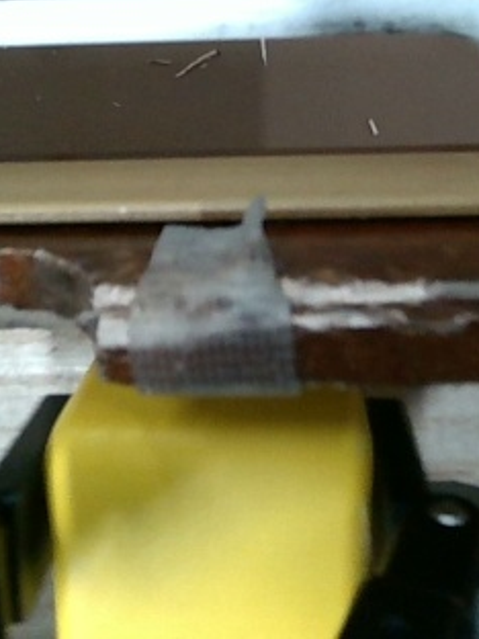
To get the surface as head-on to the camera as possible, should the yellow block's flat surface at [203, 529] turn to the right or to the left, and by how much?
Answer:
Turn it 5° right
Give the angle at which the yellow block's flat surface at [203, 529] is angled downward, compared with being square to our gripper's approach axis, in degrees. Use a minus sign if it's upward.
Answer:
-2
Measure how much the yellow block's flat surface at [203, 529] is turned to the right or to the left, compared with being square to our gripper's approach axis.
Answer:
0°
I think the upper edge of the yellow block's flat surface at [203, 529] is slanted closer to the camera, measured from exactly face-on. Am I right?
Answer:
Yep
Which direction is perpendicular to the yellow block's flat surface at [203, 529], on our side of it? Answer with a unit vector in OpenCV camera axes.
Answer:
[-0.05, 0.28, -0.96]
